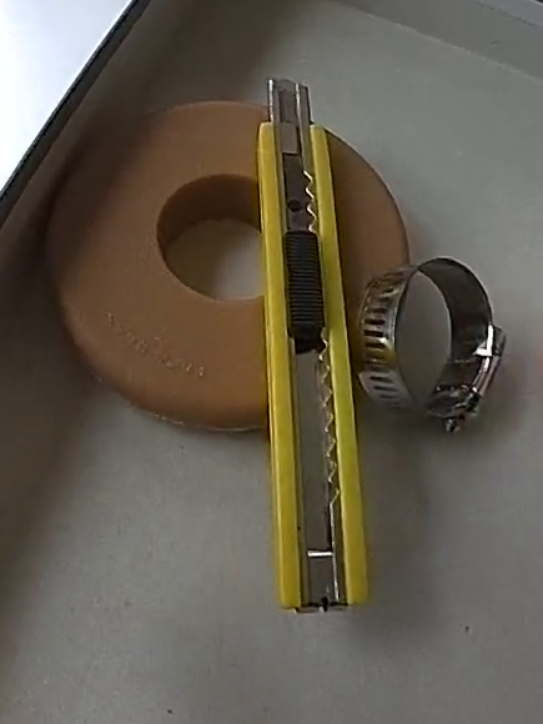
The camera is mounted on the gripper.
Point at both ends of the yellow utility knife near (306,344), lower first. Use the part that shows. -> (325,608) and (284,79)
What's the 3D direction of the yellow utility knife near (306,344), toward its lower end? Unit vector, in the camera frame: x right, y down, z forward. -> x=0.05, y=0.94, z=-0.34
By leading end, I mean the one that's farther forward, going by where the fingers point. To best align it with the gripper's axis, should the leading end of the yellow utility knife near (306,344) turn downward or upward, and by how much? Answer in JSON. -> {"turn": "down", "degrees": 42}
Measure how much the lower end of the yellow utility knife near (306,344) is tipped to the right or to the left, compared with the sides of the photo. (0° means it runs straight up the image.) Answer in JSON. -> {"direction": "right", "degrees": 4}
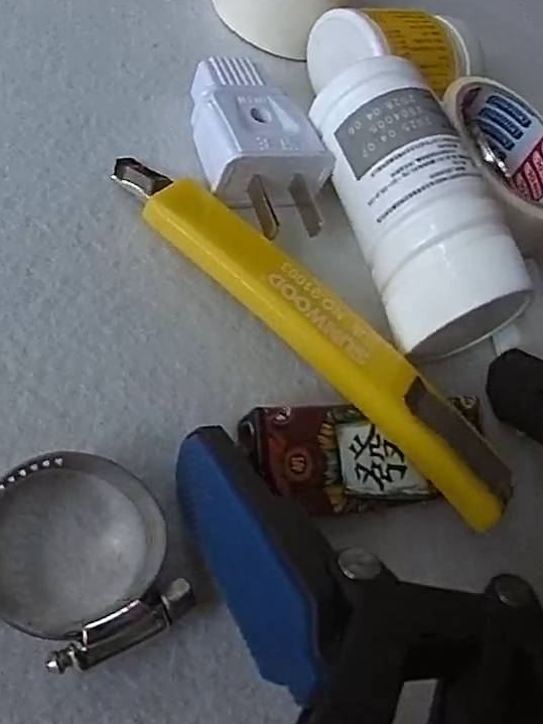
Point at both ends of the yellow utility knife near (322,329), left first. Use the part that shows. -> (116,161) and (504,512)
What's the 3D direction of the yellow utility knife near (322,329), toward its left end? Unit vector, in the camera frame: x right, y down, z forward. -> x=-0.75, y=-0.66, z=0.07
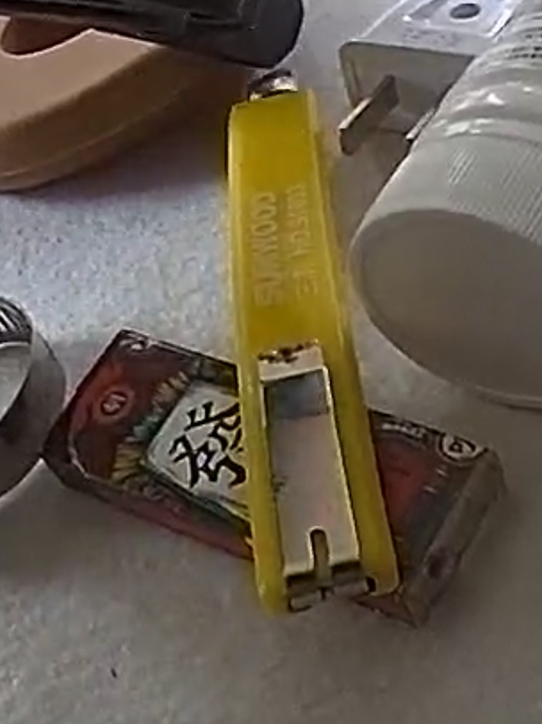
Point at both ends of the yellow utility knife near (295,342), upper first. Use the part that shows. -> (275,81) and (329,604)
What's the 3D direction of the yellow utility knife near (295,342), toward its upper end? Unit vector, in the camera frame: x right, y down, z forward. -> x=-0.08, y=-0.70, z=0.71
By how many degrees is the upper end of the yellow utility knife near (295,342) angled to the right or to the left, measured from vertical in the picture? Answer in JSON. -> {"direction": "left", "degrees": 6}
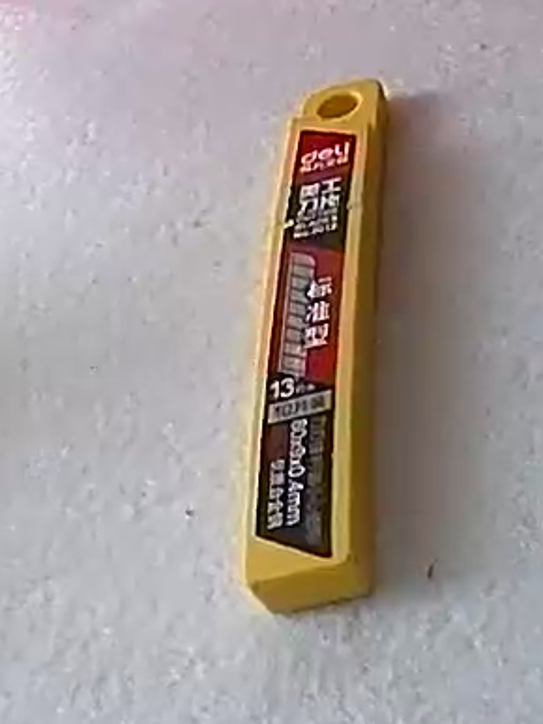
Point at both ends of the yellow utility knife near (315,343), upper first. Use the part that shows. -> (340,79) and (308,610)
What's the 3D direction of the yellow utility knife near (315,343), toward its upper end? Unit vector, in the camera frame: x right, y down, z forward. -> x=0.04, y=-0.75, z=0.66
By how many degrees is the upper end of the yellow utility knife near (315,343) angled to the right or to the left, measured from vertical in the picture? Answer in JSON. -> {"direction": "right", "degrees": 4}
